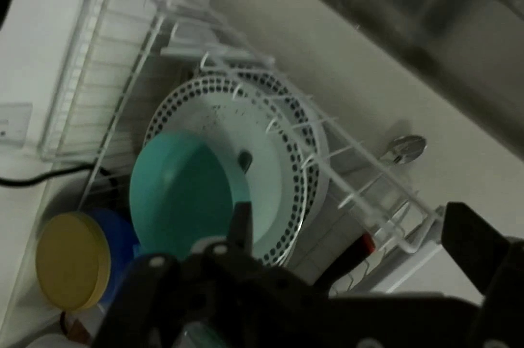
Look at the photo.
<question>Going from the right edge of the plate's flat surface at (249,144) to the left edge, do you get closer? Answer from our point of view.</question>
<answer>no</answer>
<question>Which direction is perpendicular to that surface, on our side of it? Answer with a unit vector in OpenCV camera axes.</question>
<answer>[-0.50, 0.18, -0.85]</answer>
